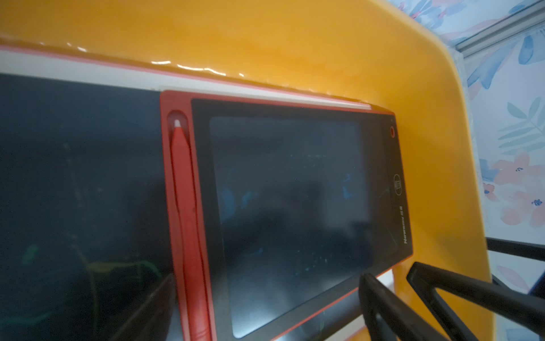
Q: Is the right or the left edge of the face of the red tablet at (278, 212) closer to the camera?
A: Left
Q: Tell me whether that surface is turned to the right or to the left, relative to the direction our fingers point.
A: Right
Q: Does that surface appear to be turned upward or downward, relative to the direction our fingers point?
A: Up
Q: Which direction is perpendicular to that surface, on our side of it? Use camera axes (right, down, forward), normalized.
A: (0.50, -0.12, -0.86)
